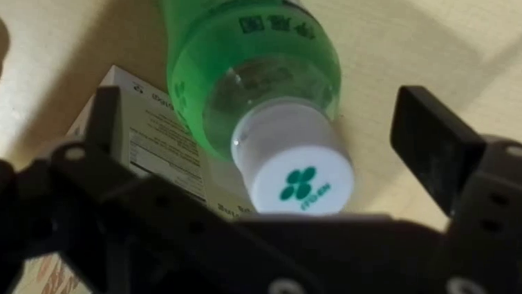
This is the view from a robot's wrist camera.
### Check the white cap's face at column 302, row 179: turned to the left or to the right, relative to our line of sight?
To the right

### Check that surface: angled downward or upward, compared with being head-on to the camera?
Downward

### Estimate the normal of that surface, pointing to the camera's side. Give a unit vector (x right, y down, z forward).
(0.20, 0.55, -0.81)

